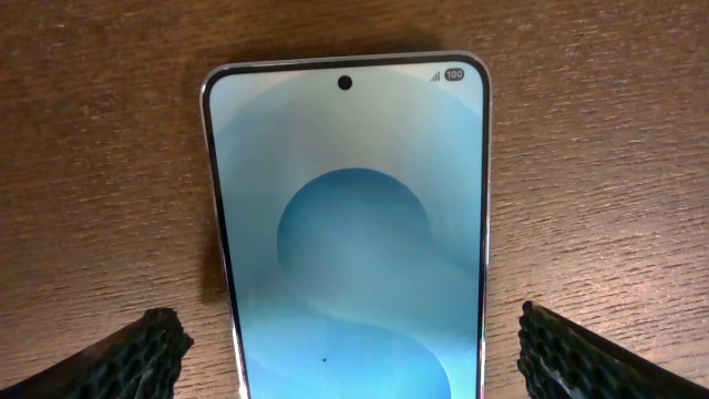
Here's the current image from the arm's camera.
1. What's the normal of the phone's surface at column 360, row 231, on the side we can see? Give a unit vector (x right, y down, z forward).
[0.01, 0.22, -0.98]
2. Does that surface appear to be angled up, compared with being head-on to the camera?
No.
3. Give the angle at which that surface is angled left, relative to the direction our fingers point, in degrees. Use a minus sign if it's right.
-1
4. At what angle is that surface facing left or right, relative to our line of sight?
Right by 2 degrees.
